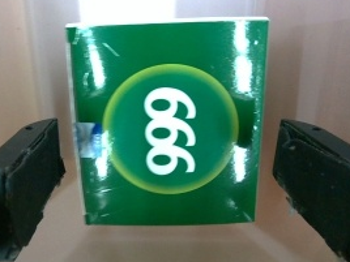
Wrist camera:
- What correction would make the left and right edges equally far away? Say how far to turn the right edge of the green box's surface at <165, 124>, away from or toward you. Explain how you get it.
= Normal (right, down, forward): x=0.08, y=0.29, z=-0.95
Result: Turn it 3 degrees toward me
